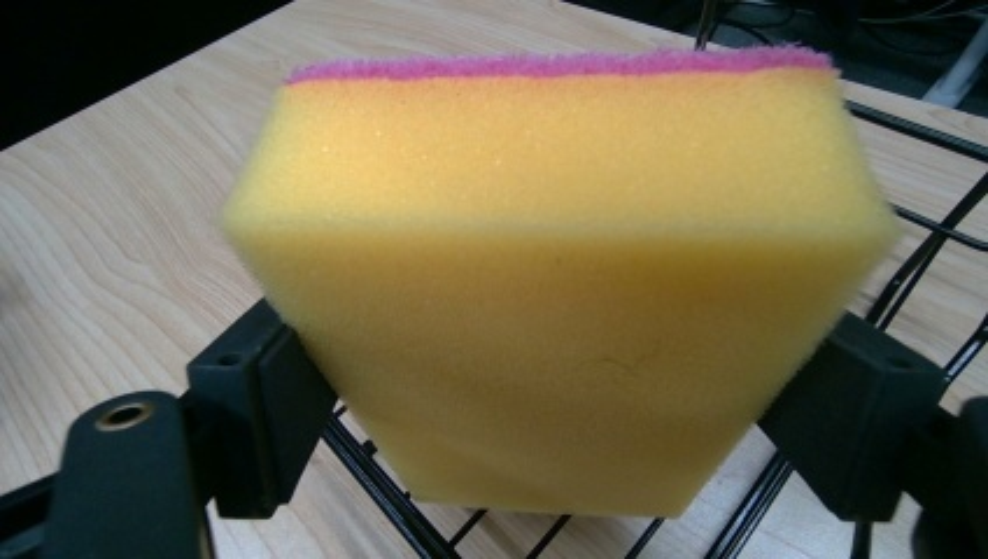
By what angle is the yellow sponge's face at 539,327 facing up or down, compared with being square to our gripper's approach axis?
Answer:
33° down
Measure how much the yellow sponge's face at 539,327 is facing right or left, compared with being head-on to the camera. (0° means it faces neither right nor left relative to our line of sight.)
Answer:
5° left
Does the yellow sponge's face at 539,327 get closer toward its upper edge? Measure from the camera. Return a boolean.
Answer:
true
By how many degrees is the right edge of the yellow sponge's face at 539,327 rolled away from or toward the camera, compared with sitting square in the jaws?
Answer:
6° toward
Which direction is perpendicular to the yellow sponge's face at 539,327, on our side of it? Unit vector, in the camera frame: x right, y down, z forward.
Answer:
[-0.10, 0.77, -0.63]
